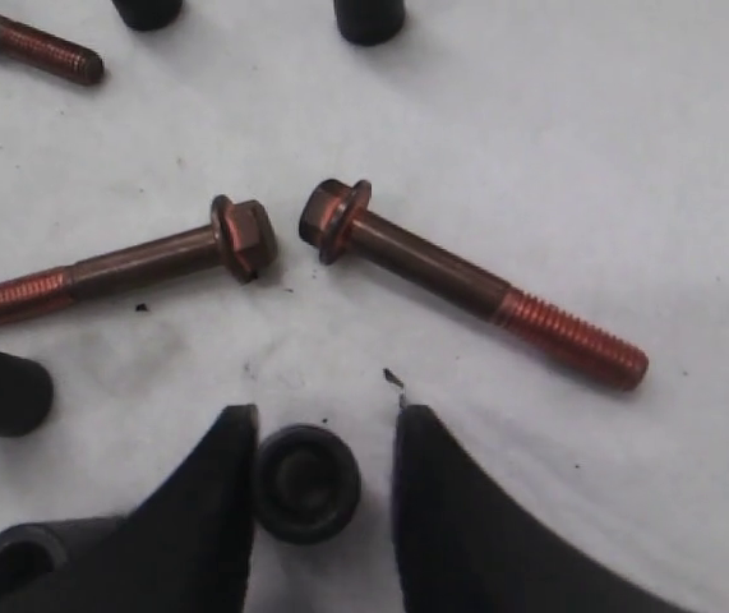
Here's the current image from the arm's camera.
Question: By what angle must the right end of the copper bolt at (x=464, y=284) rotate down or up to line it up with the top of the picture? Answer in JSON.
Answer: {"turn": "up", "degrees": 28}

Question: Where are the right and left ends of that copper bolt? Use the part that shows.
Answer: (x=642, y=378) and (x=308, y=202)

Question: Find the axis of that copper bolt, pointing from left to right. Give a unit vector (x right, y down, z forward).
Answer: x=0.87, y=0.48, z=-0.11

